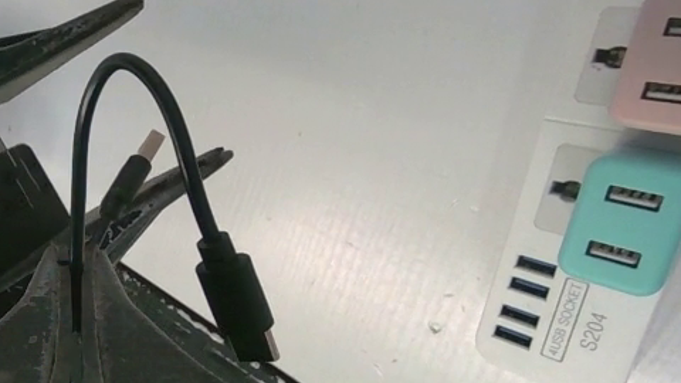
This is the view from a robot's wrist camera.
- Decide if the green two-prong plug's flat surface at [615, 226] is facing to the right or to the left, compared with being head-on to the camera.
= To the left.
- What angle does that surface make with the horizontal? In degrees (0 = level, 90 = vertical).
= 2°.
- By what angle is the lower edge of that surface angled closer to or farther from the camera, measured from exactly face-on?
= Farther from the camera by 9°.
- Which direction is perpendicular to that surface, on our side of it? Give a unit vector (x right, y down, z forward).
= [-0.45, 0.12, -0.88]
